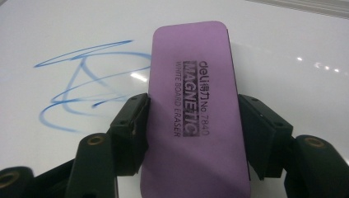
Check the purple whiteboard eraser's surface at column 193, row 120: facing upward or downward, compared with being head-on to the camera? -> Up.
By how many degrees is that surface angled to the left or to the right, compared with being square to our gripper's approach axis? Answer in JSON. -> {"direction": "left", "degrees": 11}
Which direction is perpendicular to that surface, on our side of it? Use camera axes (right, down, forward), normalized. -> x=-0.14, y=-0.36, z=-0.92
